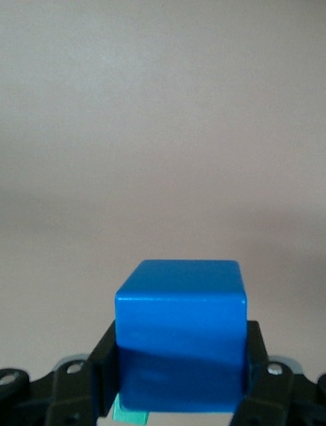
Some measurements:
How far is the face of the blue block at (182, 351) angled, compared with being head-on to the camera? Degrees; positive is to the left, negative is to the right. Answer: 7
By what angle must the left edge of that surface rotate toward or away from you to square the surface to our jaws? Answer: turn it toward me by 3°
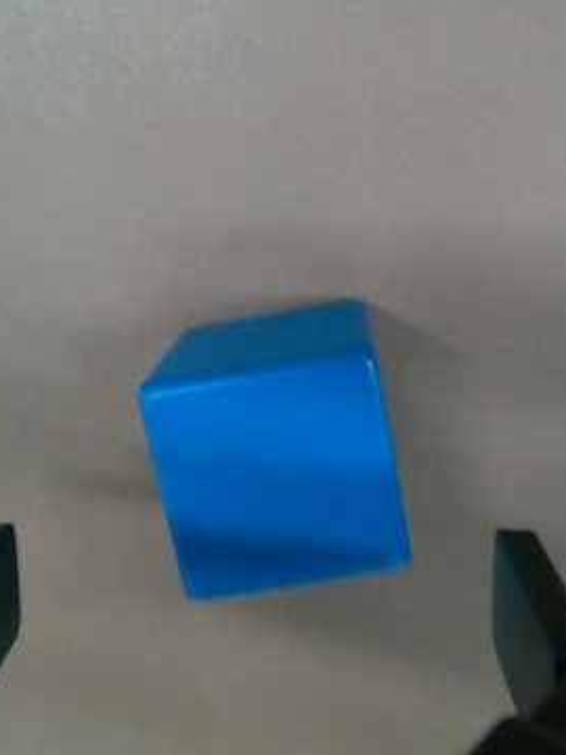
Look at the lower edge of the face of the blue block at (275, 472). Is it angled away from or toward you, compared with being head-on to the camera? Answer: away
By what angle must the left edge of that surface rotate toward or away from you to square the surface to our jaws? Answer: turn it toward me by 3°
